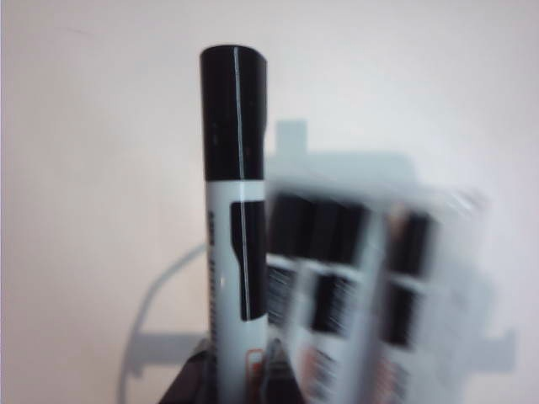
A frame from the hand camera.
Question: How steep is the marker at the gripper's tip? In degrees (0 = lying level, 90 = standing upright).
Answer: 5 deg

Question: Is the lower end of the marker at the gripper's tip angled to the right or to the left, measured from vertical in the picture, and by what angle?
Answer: right by 2 deg

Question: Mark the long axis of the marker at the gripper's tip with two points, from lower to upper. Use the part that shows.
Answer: (x=241, y=402) and (x=231, y=45)

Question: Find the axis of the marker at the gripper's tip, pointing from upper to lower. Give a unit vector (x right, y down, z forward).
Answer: [0.03, 1.00, -0.02]

